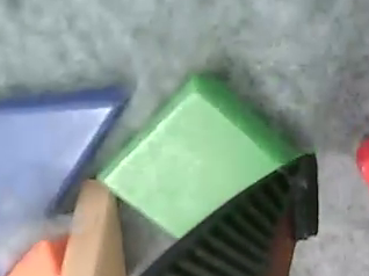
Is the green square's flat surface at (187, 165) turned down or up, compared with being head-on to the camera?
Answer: down
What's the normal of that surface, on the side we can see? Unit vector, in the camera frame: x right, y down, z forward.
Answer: (-0.28, 0.45, -0.85)
